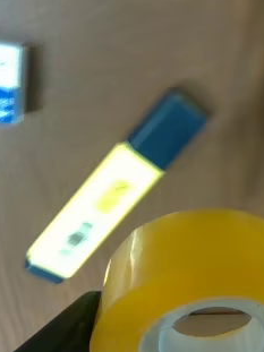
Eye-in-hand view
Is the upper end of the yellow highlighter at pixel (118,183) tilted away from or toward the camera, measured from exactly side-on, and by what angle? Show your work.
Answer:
Ends: upper (192,99); lower (36,276)
Axis, lower to upper (right, down, forward): [0.64, -0.73, -0.25]
Result: toward by 19 deg
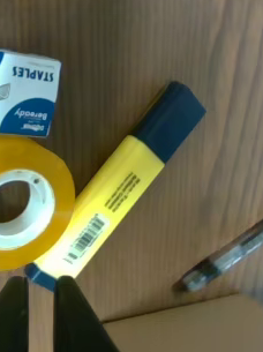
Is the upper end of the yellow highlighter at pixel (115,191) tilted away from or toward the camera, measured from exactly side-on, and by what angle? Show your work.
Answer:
Ends: upper (190,89); lower (42,289)
Axis, lower to upper (right, down, forward): [0.58, -0.81, 0.11]
Result: away by 3 deg
